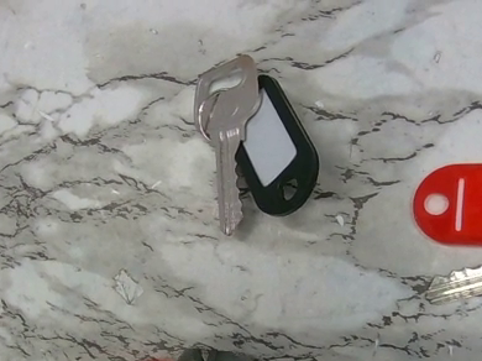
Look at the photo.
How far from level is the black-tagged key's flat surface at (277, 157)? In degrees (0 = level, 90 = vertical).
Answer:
32 degrees
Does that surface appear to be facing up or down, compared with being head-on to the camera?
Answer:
up
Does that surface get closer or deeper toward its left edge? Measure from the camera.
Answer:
deeper
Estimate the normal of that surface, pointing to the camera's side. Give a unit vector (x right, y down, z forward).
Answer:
x=-0.73, y=-0.31, z=-0.62
